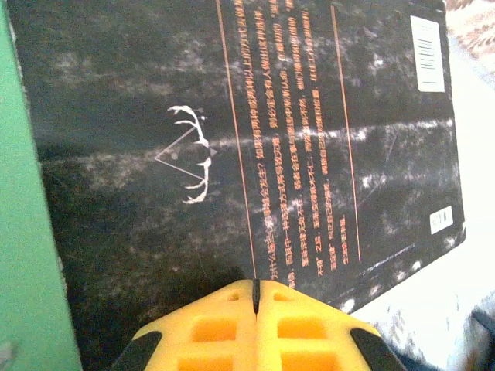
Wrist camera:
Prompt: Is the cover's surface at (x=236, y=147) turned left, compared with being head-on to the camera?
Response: No.

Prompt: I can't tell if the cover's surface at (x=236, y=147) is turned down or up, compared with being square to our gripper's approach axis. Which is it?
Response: Up.

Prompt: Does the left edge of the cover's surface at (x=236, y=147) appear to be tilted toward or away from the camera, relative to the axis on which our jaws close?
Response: Toward the camera.

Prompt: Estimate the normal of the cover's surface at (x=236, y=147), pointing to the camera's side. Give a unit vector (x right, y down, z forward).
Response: [0.54, 0.00, -0.84]

